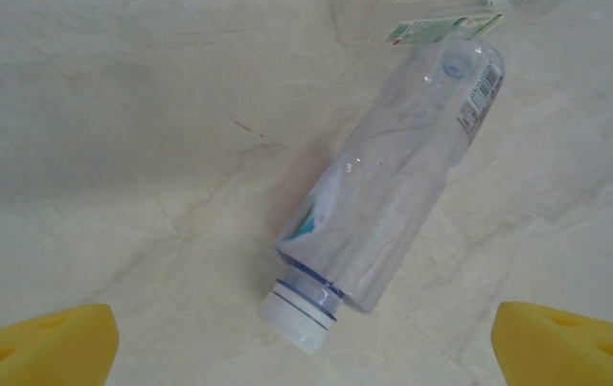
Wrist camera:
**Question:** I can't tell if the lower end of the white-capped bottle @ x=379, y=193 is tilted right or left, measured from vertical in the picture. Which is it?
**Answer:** left

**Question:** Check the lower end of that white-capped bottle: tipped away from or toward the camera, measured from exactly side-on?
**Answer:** toward

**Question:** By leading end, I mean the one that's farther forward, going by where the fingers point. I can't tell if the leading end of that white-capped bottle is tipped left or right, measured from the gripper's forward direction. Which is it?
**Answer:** right

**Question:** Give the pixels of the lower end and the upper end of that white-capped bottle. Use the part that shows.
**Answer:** x=285, y=337 and x=479, y=37

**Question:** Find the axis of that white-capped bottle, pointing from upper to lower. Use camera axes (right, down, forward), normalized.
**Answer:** (-0.56, 0.79, -0.23)

